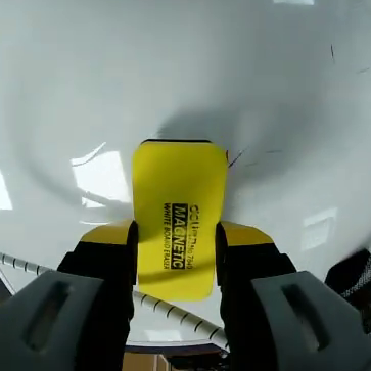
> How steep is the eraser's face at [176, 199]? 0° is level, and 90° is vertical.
6°
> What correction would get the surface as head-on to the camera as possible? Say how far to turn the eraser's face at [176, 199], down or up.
turn it 19° up
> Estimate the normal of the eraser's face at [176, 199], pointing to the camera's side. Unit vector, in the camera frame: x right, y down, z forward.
x=0.03, y=0.26, z=-0.96
